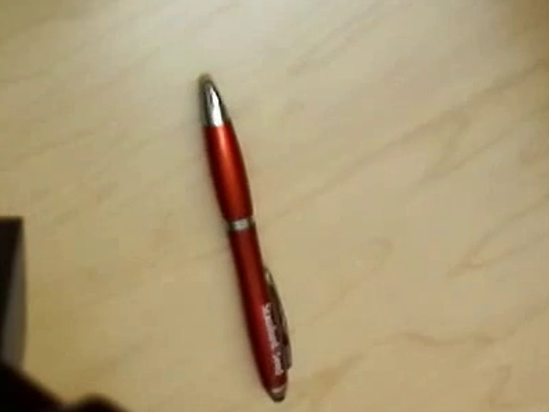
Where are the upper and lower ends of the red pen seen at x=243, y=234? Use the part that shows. x=204, y=75 and x=284, y=400
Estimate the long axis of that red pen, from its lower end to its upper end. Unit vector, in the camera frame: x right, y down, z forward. x=-0.20, y=-0.89, z=-0.42
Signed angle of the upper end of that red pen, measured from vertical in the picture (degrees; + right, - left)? -14
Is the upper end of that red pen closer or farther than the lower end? Closer
